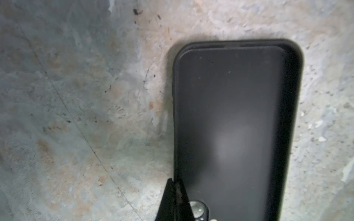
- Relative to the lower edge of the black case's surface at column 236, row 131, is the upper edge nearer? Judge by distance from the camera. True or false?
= true
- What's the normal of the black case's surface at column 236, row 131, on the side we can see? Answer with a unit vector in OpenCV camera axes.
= (-0.05, 0.27, -0.96)
